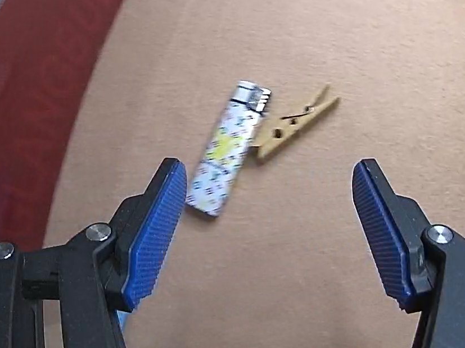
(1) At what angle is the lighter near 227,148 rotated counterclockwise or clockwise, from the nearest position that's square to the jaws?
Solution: Clockwise by 29°
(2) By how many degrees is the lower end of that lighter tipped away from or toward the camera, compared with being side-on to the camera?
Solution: Toward the camera by 7°
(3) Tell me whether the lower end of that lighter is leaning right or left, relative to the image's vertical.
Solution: Left
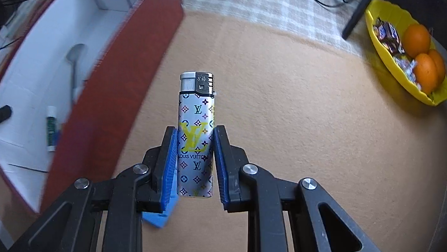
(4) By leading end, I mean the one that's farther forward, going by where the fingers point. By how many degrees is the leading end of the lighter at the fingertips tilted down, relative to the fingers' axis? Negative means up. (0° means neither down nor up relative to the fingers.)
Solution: -59
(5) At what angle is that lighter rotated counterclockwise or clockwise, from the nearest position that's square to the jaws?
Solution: Clockwise by 2°
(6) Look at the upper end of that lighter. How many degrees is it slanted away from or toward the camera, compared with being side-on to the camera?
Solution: Away from the camera by 1°
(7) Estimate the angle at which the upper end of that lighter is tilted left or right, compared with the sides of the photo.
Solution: Right by 2°
